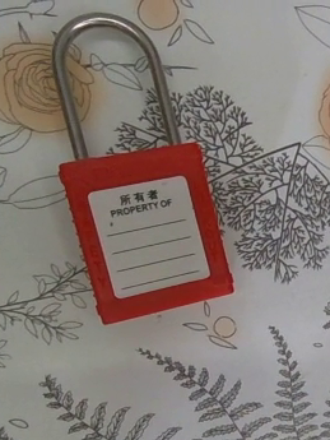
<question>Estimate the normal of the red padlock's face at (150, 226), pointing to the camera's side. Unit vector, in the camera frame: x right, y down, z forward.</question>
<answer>x=0.02, y=-0.11, z=-0.99</answer>
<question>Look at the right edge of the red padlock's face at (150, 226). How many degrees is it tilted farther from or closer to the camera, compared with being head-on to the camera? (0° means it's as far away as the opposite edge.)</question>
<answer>0°</answer>
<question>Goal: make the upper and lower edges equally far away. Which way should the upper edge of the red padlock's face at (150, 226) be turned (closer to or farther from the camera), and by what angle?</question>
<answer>turn it 6° closer to the camera</answer>
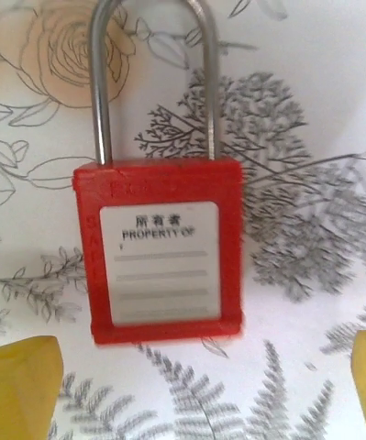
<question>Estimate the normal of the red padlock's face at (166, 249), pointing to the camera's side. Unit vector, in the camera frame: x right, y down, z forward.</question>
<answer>x=0.04, y=0.25, z=-0.97</answer>
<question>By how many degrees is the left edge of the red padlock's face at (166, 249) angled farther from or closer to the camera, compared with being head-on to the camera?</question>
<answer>0°</answer>
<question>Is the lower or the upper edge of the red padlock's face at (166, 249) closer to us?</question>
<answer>the upper edge</answer>
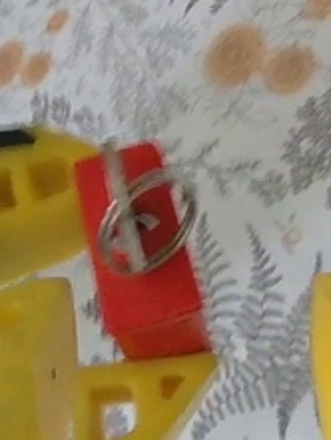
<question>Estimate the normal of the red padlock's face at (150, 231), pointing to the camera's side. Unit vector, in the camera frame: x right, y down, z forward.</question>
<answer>x=-0.10, y=-0.36, z=-0.93</answer>
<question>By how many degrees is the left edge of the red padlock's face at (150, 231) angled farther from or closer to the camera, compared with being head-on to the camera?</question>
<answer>7° farther from the camera</answer>
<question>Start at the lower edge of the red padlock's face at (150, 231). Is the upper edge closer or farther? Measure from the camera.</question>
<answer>farther</answer>
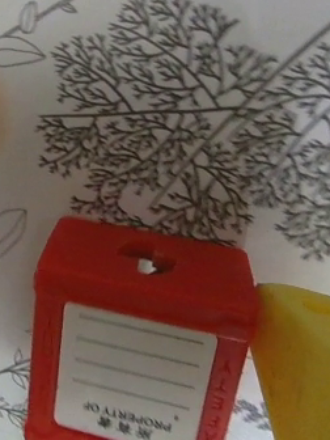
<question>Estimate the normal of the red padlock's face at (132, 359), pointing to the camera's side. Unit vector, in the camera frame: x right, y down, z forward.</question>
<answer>x=-0.07, y=0.46, z=-0.89</answer>
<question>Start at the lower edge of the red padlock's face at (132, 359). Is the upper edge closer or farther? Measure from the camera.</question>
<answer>closer</answer>
